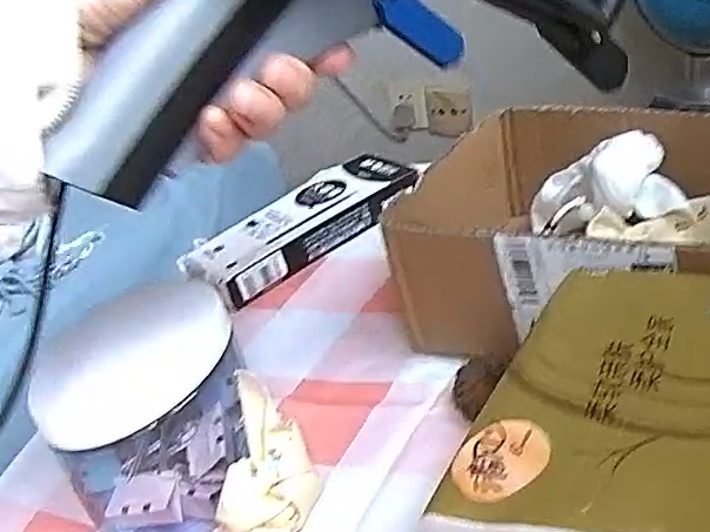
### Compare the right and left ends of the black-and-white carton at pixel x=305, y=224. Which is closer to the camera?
The left end.

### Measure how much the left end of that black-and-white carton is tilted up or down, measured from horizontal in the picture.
Down by 32°.

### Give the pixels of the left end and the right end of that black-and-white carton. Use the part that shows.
x=197, y=296 and x=416, y=157

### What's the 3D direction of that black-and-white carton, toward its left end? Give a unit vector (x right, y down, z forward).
[-0.76, 0.48, -0.43]

